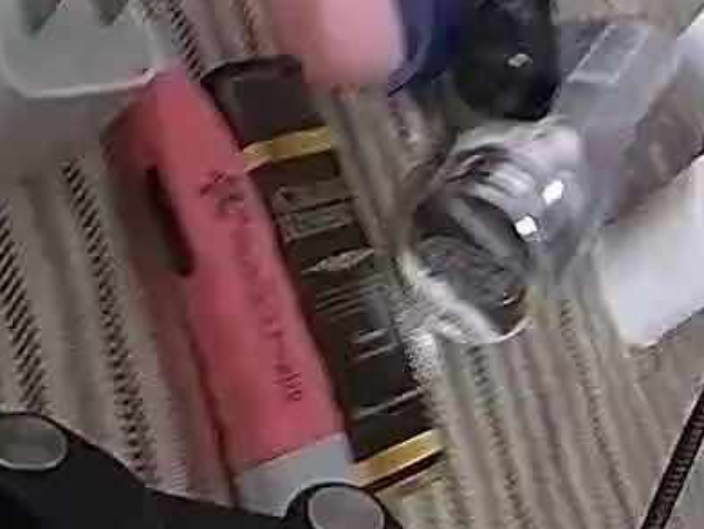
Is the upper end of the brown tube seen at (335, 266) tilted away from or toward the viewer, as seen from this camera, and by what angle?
away by 8°
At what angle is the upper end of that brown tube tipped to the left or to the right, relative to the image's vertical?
left by 21°
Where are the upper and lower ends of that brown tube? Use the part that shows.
(245, 52) and (407, 485)
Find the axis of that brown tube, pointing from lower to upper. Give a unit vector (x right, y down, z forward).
[-0.41, -0.91, 0.13]
